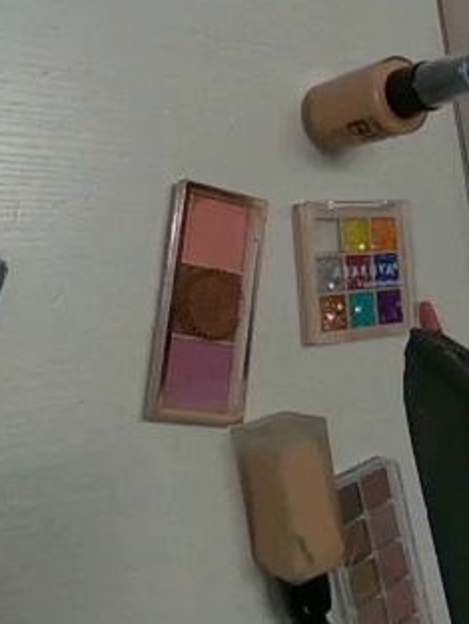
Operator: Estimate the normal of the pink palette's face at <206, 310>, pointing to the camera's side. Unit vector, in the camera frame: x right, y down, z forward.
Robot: (0.55, 0.00, -0.83)
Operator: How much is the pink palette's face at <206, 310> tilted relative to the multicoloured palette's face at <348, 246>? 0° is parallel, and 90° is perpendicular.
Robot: 1 deg
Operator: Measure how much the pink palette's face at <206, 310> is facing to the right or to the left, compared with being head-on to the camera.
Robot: 31 deg right
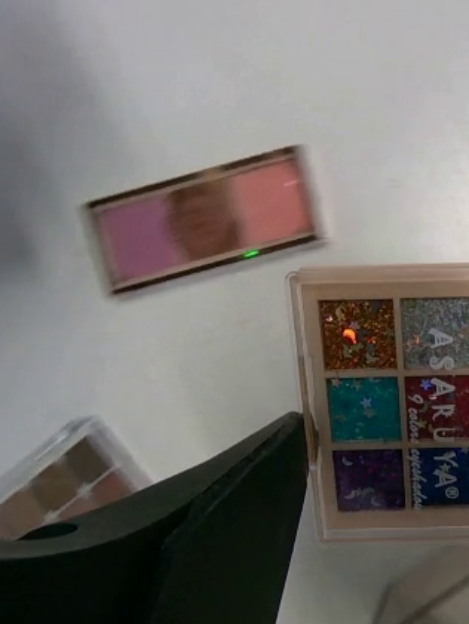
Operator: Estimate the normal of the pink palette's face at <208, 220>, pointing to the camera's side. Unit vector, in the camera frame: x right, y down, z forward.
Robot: (-0.37, -0.06, -0.93)
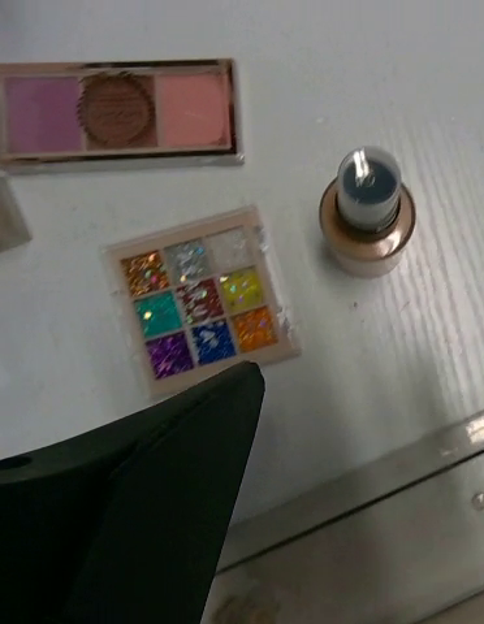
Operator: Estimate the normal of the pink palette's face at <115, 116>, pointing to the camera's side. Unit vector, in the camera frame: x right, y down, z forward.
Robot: (-0.24, -0.07, -0.97)
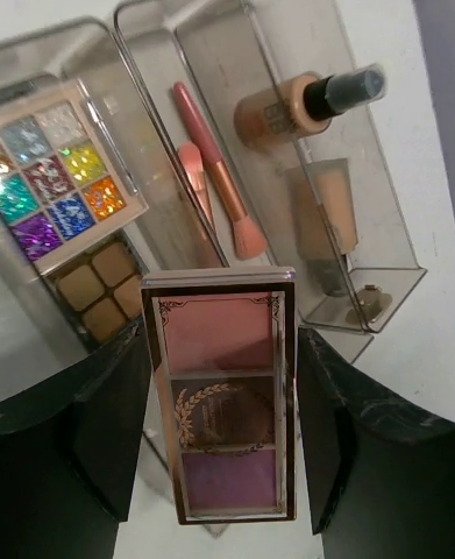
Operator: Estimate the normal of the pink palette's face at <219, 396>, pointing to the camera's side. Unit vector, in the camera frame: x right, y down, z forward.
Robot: (-0.02, 0.41, -0.91)
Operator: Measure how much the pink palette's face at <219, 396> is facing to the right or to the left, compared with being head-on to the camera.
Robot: 2 deg left
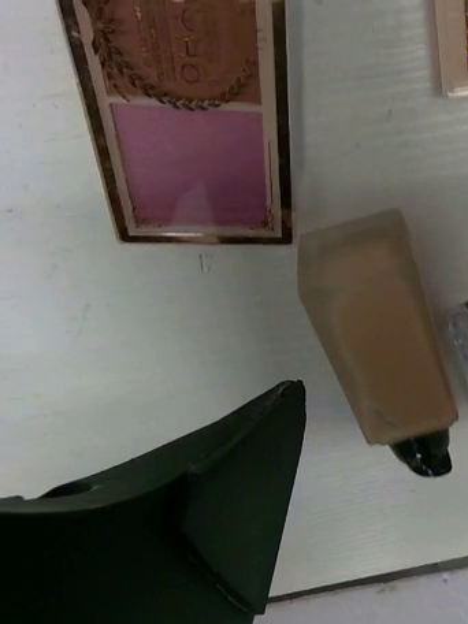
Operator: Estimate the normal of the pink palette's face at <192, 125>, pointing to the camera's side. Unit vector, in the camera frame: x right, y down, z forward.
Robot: (-0.11, 0.60, -0.79)
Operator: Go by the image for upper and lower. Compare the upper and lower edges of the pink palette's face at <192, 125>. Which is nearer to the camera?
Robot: upper
